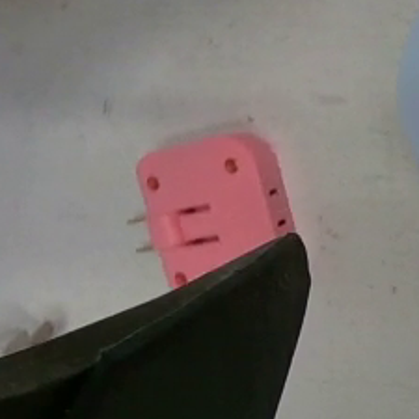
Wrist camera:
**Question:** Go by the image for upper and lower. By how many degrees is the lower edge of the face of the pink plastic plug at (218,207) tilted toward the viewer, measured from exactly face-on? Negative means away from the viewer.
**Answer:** -14

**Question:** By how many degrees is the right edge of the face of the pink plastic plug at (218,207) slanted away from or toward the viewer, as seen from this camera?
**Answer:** Toward by 35°

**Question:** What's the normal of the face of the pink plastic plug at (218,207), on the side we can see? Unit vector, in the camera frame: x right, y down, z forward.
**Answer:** (-0.57, 0.20, -0.80)

